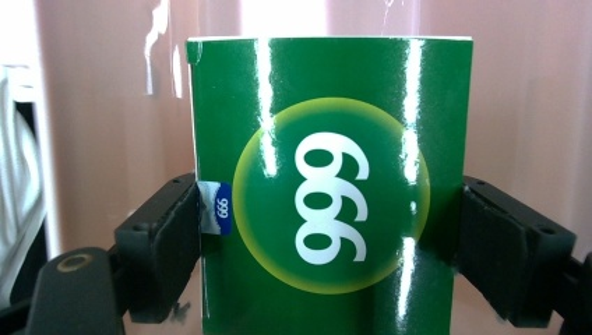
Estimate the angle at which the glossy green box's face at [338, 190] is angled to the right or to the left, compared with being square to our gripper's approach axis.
To the left by 2 deg.
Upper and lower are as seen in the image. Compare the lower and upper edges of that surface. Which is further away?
The lower edge.
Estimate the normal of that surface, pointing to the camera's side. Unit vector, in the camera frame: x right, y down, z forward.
[-0.03, 0.15, -0.99]
